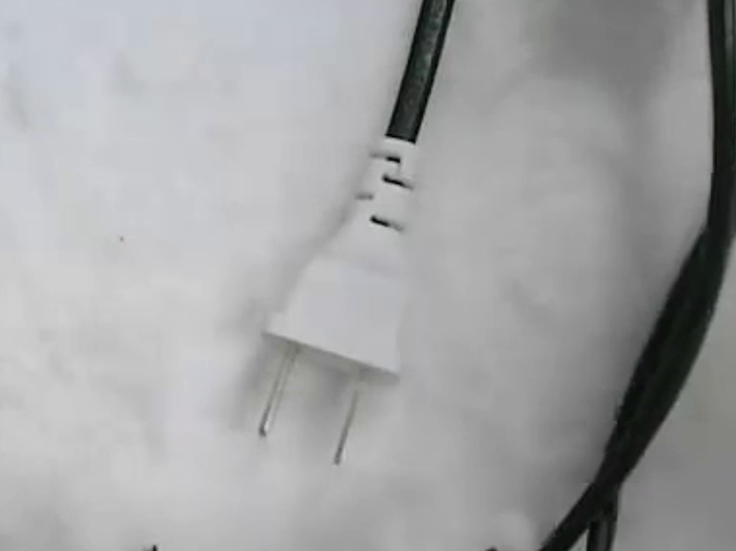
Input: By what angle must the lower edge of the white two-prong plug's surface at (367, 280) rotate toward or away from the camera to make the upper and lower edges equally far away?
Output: turn it 13 degrees away from the camera
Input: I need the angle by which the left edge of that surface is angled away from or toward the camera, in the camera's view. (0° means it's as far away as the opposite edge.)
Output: 5 degrees toward the camera
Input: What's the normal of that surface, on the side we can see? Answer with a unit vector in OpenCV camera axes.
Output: (0.08, -0.23, -0.97)
